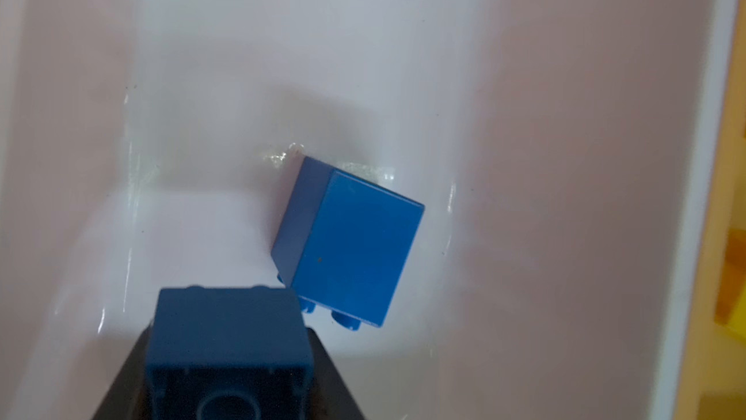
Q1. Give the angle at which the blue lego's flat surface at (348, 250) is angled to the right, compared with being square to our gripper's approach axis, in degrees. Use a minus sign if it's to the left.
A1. 1

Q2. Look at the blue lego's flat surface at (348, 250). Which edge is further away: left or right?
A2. the right edge

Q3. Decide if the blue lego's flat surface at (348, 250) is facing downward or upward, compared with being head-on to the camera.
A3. downward

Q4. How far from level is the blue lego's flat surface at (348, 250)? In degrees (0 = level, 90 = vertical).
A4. 1°

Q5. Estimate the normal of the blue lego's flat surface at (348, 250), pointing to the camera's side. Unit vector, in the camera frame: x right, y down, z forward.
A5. (0.37, 0.22, -0.90)

